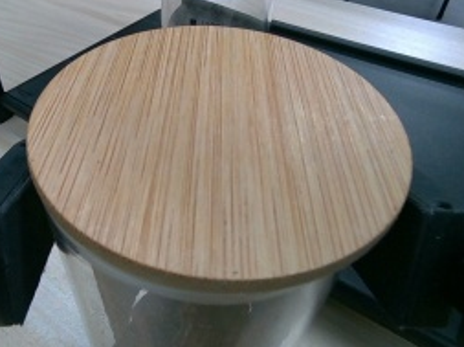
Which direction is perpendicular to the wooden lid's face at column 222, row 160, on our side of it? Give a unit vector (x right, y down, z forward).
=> x=0.13, y=-0.68, z=-0.72
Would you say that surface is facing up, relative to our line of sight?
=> yes
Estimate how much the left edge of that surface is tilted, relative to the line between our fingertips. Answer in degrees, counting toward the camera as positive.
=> 0
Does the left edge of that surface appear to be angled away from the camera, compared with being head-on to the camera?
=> no
